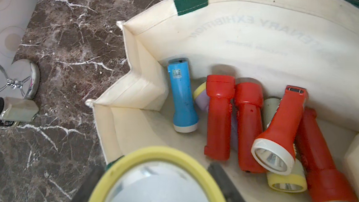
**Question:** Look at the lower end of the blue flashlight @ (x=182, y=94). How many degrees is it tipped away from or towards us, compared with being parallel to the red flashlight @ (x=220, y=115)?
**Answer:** away from us by 11°

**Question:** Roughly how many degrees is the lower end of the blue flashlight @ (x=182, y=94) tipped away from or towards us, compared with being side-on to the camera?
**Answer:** away from us by 14°

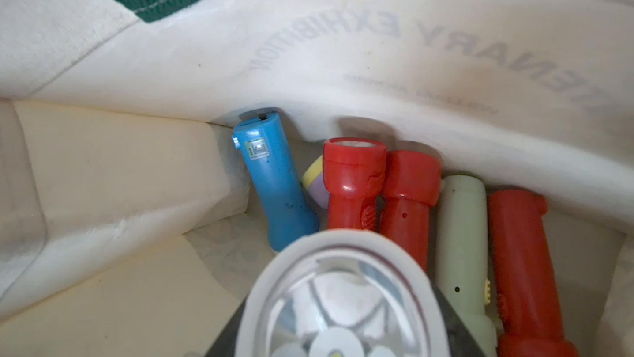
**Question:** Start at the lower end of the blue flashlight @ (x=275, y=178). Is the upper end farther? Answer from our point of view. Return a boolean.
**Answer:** false

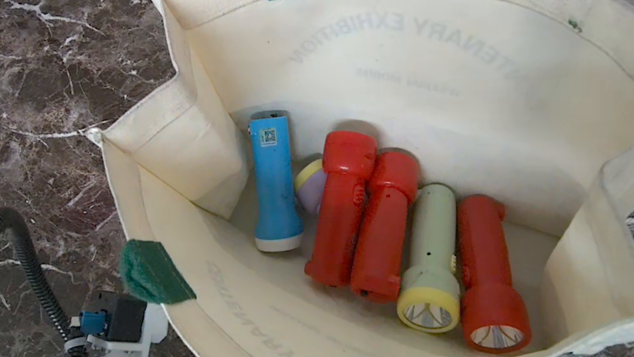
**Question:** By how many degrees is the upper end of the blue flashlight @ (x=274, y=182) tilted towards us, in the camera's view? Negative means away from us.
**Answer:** 6

